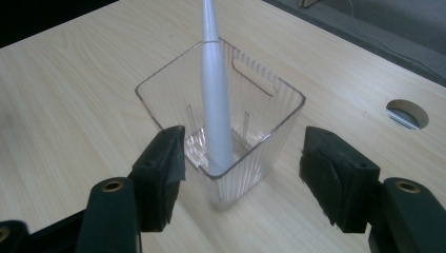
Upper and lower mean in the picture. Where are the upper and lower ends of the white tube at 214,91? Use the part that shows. 207,0 and 221,174
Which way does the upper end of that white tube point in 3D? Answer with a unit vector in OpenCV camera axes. [-0.07, -0.99, -0.10]
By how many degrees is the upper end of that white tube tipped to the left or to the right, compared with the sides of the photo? Left by 4°.
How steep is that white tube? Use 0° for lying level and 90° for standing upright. 40°.
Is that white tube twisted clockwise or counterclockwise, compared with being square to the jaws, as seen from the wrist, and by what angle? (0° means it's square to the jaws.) CCW by 5°.
